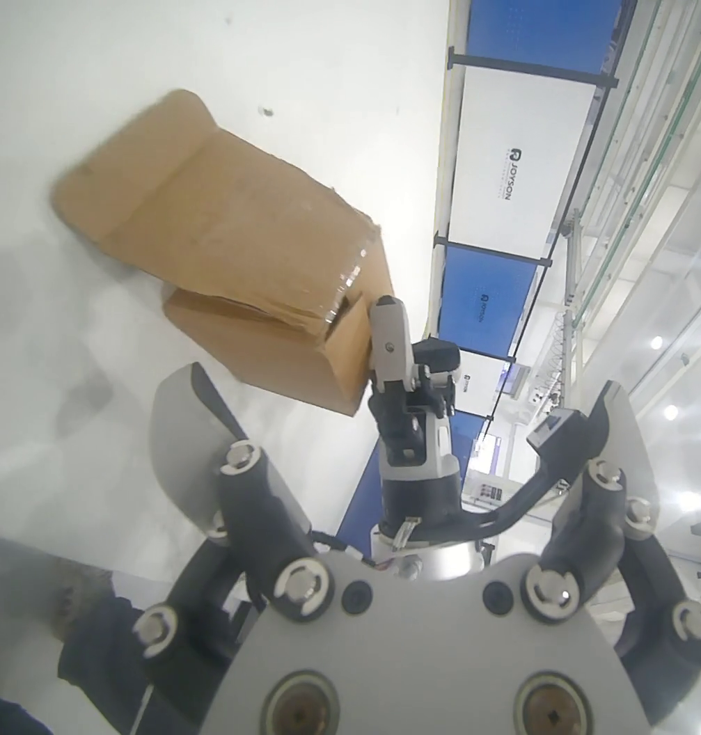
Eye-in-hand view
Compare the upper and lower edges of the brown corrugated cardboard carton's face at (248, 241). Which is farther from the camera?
upper

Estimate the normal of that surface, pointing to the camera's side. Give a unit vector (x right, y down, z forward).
x=0.23, y=-0.26, z=-0.94

